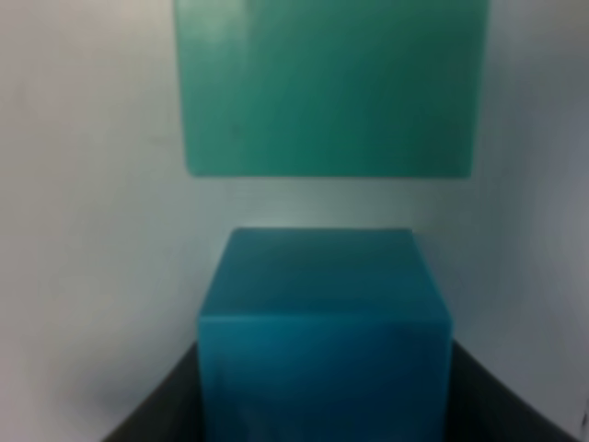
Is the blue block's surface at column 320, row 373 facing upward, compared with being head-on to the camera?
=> no
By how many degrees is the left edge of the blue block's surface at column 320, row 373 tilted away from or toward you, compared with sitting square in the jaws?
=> 3 deg away
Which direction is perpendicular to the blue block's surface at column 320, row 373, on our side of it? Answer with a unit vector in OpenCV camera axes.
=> [-0.03, 0.31, -0.95]
